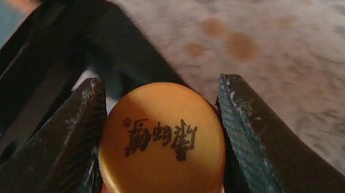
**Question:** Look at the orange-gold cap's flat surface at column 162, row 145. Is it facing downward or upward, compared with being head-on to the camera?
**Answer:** Upward

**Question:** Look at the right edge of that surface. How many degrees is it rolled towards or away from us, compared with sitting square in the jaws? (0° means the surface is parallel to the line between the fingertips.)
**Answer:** 1° away from us

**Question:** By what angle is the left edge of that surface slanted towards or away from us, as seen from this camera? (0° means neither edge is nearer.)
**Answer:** 1° towards us

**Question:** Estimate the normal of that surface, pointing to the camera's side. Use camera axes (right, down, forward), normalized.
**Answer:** [0.04, -0.34, -0.94]

